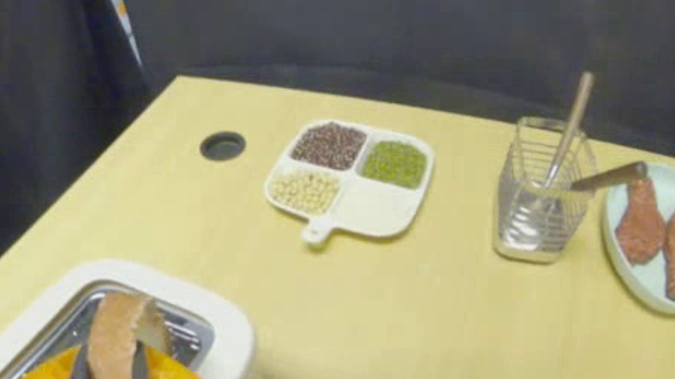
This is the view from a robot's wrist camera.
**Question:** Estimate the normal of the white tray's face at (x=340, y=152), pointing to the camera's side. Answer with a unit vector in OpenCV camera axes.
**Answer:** x=0.02, y=-0.65, z=-0.76

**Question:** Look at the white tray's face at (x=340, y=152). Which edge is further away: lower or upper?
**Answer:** The upper edge.

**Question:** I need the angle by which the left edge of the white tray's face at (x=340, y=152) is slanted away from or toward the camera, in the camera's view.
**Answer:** 1 deg toward the camera.

